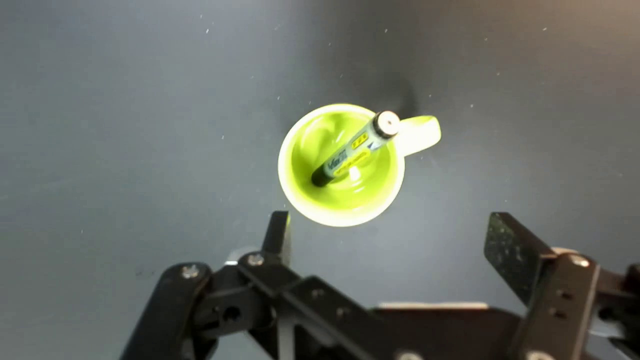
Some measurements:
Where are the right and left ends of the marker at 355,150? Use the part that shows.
398,117 and 313,183
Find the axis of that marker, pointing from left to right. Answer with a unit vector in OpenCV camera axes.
(0.36, -0.27, -0.89)
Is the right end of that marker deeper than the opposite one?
nope
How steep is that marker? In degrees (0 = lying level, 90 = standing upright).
52°
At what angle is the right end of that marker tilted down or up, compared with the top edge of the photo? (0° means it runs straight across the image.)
38° up
